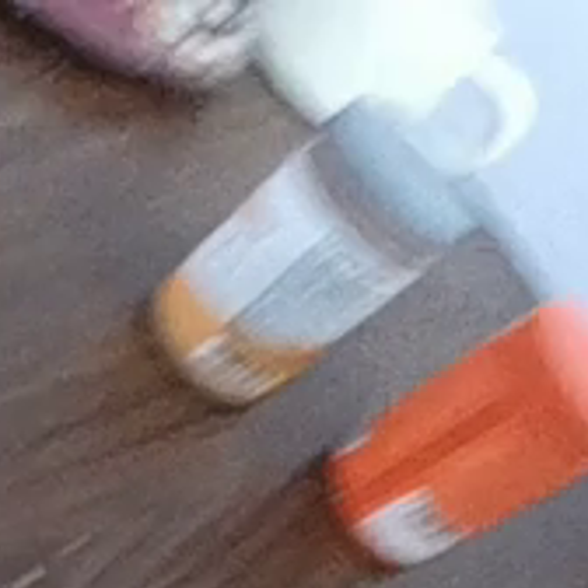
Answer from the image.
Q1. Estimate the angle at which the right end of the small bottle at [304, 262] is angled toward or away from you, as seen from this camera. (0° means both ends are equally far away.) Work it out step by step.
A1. Ends: right [431, 155]; left [179, 368]
Axis, left to right (right, down, forward): (0.67, -0.56, -0.49)
Result: Toward me by 29°.

